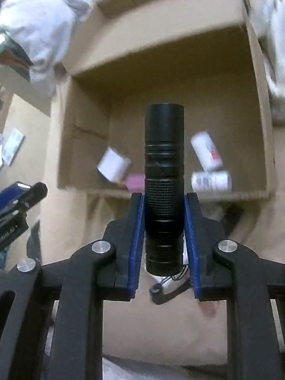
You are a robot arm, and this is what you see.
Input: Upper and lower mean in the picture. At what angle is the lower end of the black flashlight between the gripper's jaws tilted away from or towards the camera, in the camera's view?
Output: 6 deg away from the camera
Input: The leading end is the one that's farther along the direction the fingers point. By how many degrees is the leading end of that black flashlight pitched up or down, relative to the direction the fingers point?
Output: 68 deg up
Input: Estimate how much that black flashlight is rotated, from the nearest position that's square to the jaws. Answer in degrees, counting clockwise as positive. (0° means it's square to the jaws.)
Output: 0
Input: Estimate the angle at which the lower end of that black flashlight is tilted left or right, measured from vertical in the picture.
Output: 1 deg left
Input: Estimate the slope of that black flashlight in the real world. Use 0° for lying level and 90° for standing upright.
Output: 20 deg
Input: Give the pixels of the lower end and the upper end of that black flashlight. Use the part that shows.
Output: (164, 277) and (165, 102)
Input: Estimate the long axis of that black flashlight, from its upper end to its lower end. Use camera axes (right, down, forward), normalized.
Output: [-0.01, 1.00, 0.08]
